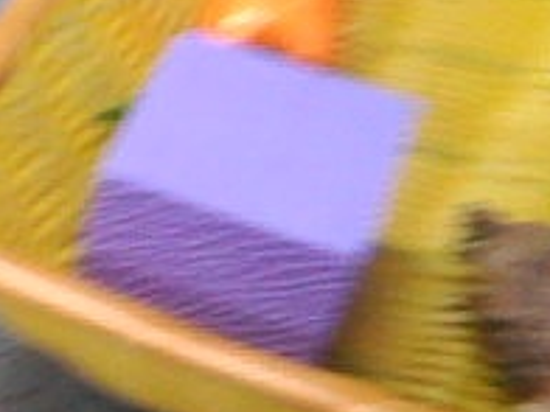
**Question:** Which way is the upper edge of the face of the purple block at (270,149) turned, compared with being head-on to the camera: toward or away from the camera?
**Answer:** away

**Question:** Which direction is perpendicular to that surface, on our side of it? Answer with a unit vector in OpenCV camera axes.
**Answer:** x=0.22, y=-0.70, z=-0.68

